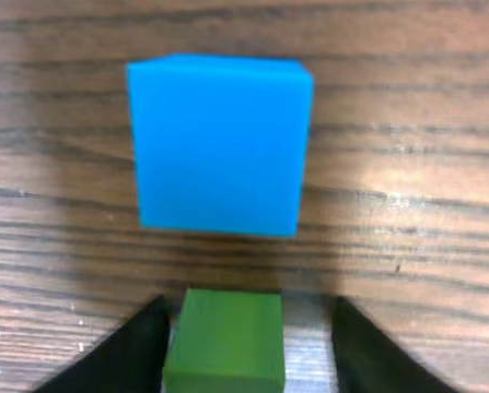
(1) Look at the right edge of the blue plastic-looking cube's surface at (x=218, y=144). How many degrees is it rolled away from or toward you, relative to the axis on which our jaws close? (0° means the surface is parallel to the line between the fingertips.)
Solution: 2 degrees toward.
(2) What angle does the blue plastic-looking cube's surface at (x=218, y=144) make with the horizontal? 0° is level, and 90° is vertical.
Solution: 1 degree.
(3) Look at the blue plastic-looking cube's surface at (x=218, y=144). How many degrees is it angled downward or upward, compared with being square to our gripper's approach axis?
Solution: 6 degrees up.
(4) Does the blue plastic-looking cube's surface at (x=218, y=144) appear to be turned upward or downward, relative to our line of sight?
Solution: Down.
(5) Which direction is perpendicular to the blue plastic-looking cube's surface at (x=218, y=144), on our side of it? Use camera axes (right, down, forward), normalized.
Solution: (-0.05, 0.37, -0.93)
